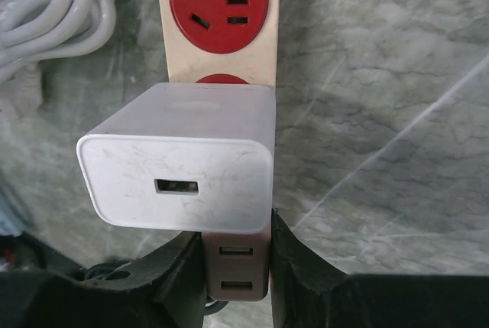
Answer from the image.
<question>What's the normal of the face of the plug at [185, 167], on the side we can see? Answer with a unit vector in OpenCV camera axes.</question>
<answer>(-0.09, 0.43, -0.90)</answer>
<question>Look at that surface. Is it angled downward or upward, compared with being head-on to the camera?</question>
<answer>Downward.</answer>
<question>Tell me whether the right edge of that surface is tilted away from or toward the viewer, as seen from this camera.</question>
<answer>Toward the viewer.</answer>
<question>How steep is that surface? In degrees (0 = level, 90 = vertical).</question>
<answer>21°.</answer>
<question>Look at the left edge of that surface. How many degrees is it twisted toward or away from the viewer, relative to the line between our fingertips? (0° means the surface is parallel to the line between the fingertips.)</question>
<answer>Away from the viewer by 4°.</answer>
